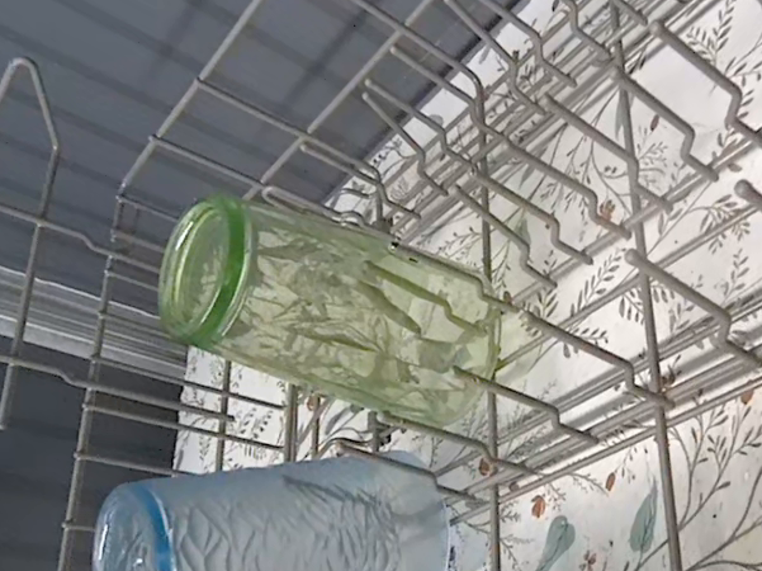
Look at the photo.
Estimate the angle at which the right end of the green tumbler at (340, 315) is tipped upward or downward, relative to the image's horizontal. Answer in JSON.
{"direction": "down", "degrees": 21}
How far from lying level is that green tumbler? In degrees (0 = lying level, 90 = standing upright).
88°
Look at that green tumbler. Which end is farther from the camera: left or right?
right
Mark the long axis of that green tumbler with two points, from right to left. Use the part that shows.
(495, 374) and (166, 249)
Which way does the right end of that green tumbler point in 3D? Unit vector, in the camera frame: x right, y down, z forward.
x=0.82, y=0.32, z=0.47
